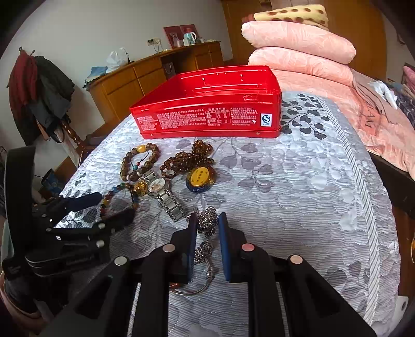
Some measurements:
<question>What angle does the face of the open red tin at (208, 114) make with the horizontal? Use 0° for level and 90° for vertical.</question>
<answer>89°</answer>
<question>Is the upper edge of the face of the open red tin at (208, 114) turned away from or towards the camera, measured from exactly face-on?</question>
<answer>towards the camera</answer>
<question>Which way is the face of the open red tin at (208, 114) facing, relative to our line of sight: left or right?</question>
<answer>left</answer>
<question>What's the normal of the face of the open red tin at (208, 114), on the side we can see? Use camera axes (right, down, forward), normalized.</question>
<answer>x=-0.25, y=0.71, z=-0.65</answer>
